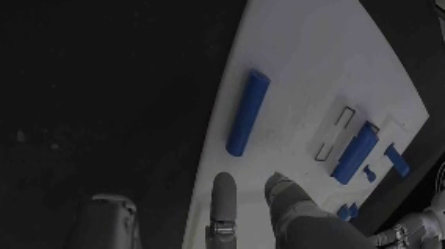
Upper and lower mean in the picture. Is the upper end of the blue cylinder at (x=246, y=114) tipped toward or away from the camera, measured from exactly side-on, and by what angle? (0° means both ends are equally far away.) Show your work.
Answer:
Ends: upper (x=261, y=72); lower (x=232, y=155)
Axis, lower to upper (right, down, forward): [0.30, -0.85, -0.44]
Result: 23 degrees toward
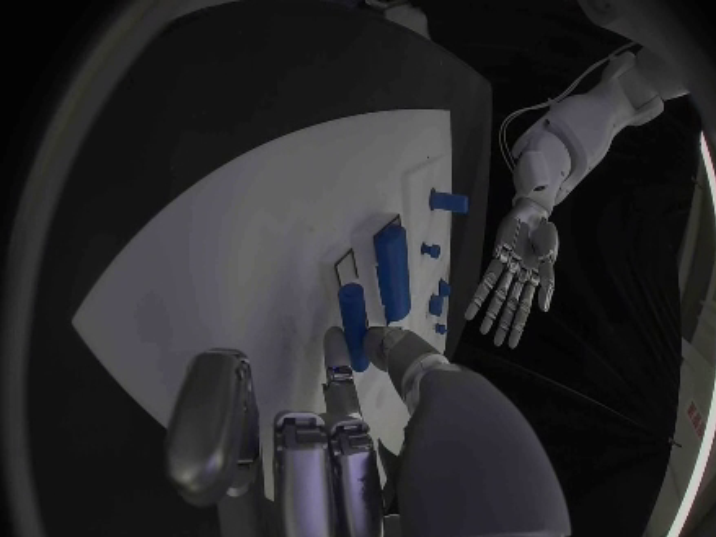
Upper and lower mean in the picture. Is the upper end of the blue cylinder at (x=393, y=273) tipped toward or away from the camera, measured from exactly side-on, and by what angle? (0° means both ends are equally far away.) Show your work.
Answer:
Ends: upper (x=389, y=225); lower (x=397, y=321)
Axis, lower to upper (right, down, forward): [-0.19, -0.89, -0.42]
Result: 28 degrees toward
